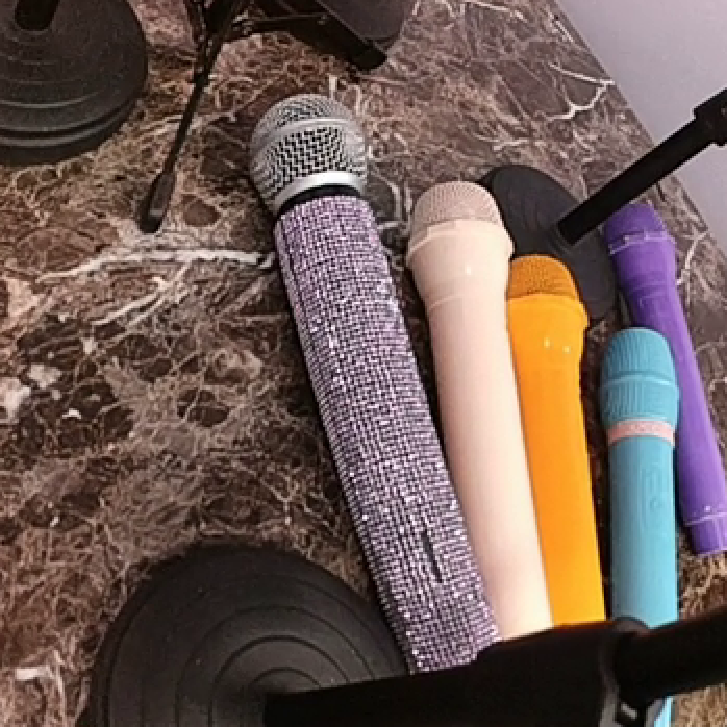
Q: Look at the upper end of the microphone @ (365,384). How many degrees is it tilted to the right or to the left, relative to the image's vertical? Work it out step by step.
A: Ends: upper (293,97); lower (456,665)
Result: To the left by 16°.
